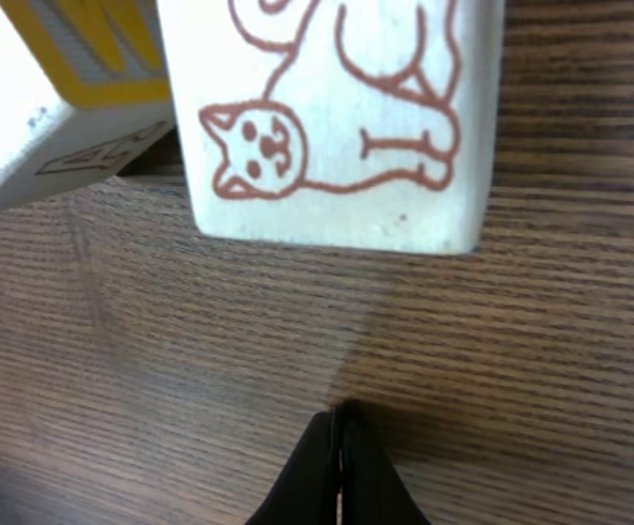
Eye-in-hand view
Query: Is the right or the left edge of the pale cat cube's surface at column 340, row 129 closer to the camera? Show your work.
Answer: Normal (right, down, forward): [-0.37, 0.38, -0.85]
Result: right
